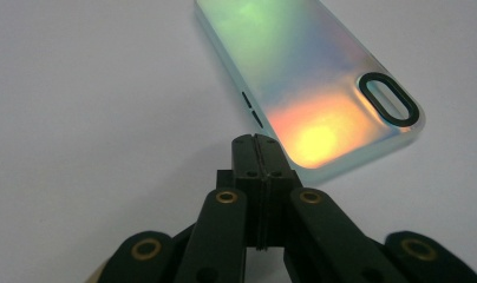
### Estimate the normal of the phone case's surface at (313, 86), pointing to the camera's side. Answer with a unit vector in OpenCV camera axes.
x=-0.02, y=-0.46, z=-0.89

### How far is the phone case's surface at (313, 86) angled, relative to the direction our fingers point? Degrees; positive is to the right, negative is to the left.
-5

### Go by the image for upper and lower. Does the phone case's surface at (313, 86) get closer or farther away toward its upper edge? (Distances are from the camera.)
farther away

